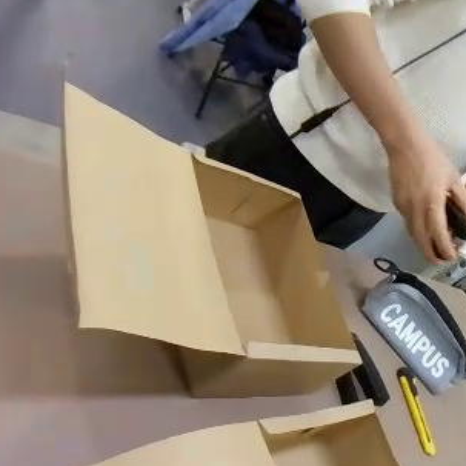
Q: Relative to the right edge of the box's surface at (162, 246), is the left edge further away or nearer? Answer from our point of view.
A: nearer
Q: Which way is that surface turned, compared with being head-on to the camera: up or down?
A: up
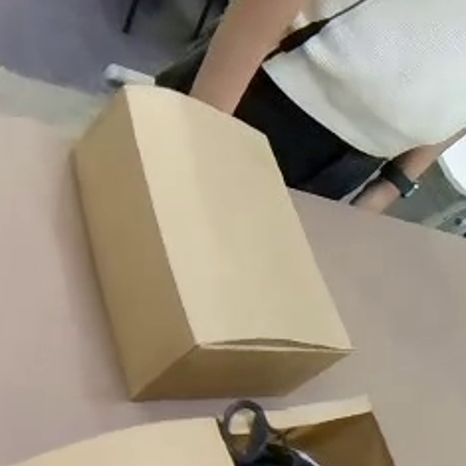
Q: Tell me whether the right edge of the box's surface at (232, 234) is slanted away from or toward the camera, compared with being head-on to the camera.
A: away
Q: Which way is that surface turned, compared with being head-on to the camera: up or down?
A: up
